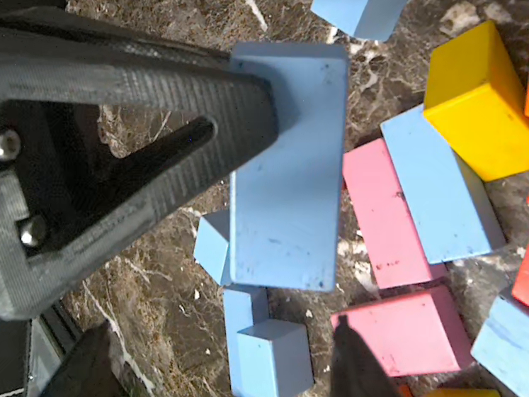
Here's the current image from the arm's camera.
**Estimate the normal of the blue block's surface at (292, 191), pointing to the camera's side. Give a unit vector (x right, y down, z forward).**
[0.06, 0.47, -0.88]

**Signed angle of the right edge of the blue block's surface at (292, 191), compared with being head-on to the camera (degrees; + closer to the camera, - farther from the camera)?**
-7

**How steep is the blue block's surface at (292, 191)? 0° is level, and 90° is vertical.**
52°.

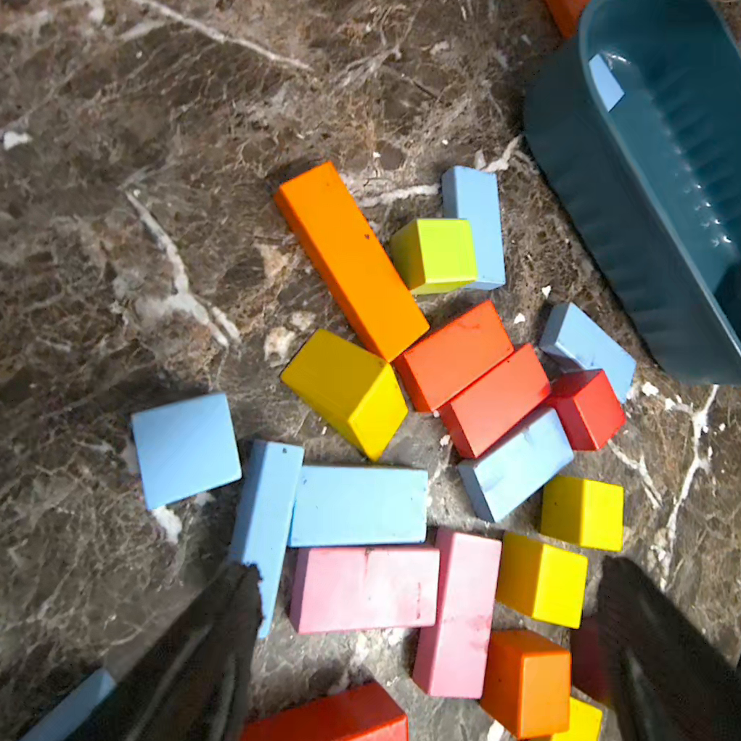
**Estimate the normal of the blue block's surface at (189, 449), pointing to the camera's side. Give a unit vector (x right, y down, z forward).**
[0.38, -0.07, -0.92]

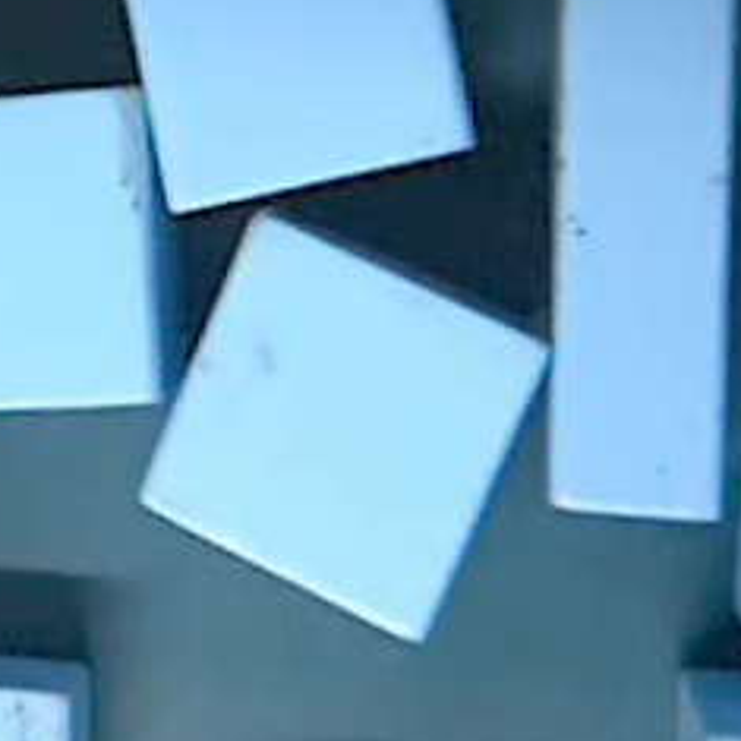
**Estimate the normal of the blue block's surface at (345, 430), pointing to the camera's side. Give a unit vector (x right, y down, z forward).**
[-0.04, 0.10, -0.99]

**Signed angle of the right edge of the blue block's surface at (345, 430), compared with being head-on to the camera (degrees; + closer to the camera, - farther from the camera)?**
3

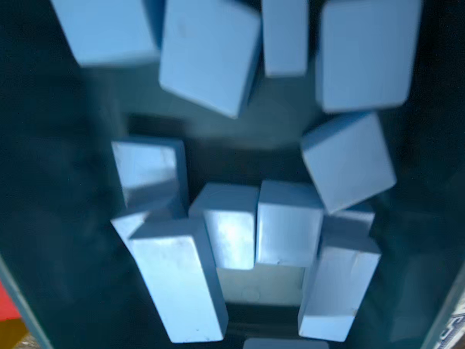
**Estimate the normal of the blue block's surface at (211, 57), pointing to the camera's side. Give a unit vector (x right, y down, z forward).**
[-0.17, 0.33, -0.93]

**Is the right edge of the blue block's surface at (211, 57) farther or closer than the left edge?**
Closer.

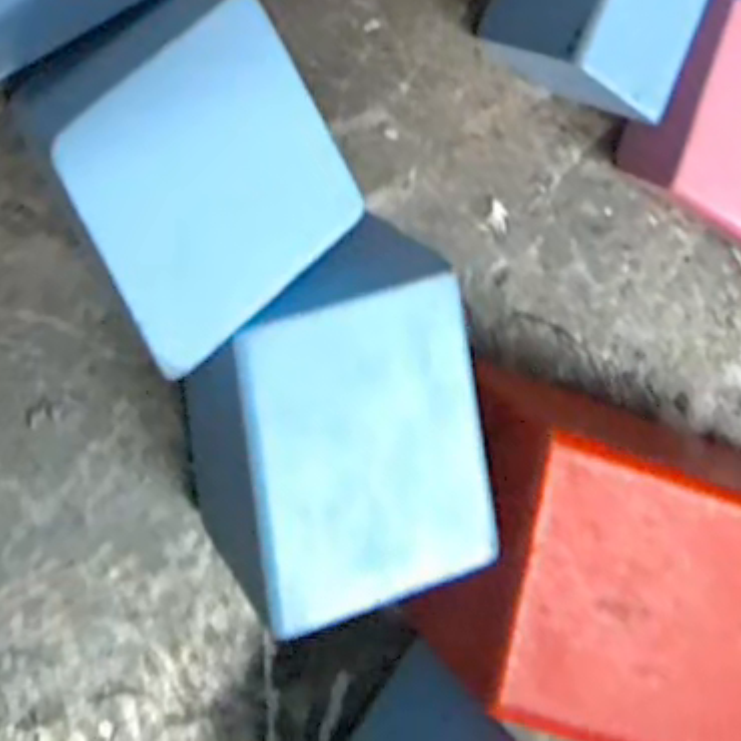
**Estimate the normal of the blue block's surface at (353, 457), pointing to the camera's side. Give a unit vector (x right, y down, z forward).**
[0.39, 0.26, -0.88]

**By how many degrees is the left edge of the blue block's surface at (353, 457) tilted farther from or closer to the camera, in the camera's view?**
Closer by 23°.

